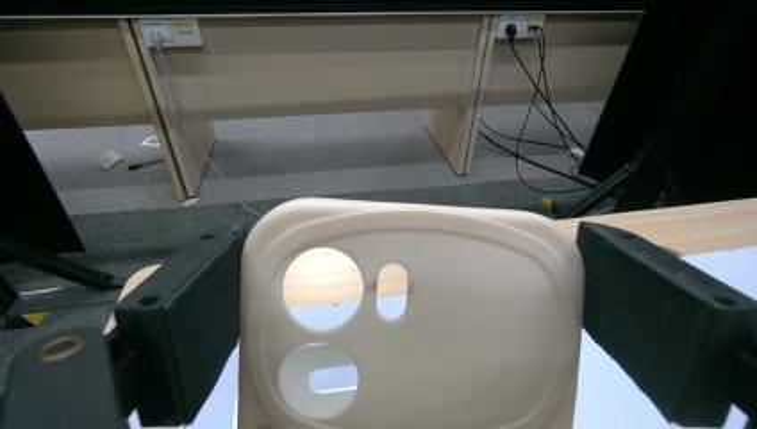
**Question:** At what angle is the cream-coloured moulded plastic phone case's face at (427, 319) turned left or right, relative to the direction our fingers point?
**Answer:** right by 1 degree

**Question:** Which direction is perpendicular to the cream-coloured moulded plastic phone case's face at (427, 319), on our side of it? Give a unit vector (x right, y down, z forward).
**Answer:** x=0.01, y=0.07, z=-1.00

